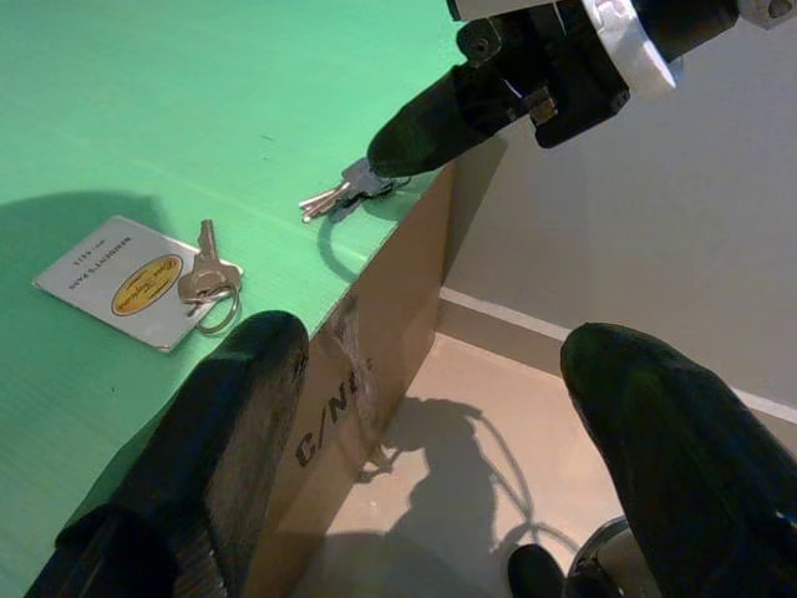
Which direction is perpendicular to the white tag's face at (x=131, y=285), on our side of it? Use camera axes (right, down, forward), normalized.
x=0.03, y=-0.58, z=-0.82
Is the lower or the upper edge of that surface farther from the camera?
upper
